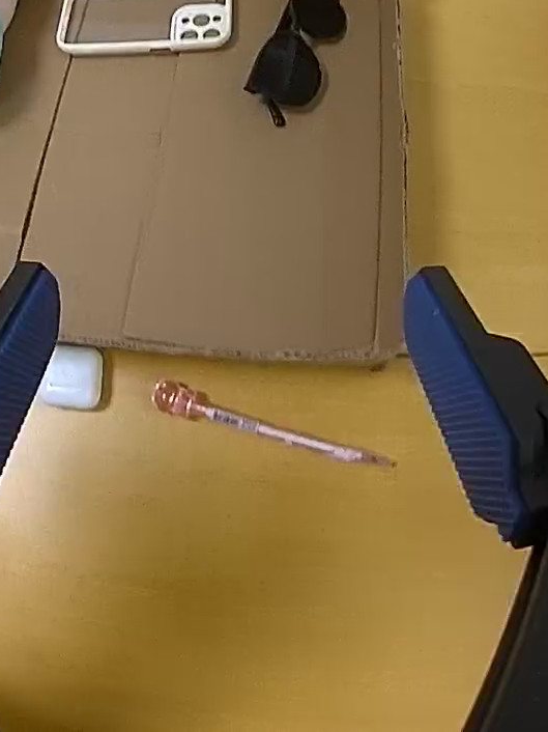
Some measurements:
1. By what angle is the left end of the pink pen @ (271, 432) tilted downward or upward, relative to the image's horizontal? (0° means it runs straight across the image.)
up by 17°
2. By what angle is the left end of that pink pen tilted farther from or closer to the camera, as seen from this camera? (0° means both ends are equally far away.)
farther by 1°
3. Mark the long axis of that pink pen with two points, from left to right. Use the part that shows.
(153, 391) and (392, 465)
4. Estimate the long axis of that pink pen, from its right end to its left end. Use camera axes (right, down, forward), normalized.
x=-0.95, y=-0.31, z=0.04
